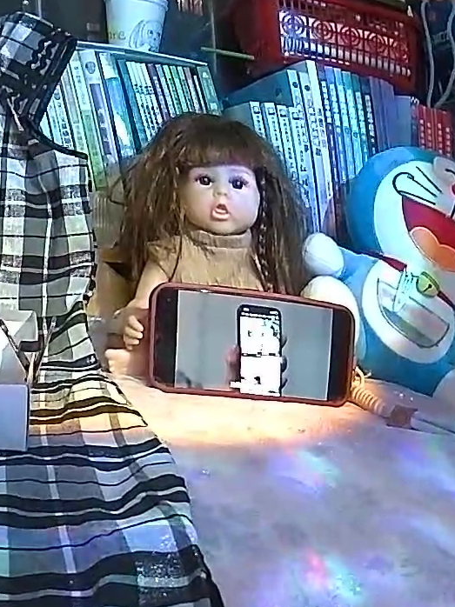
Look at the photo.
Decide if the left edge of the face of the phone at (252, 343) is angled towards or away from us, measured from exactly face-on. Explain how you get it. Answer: Normal (right, down, forward): [0.30, -0.03, -0.95]
Result: towards us
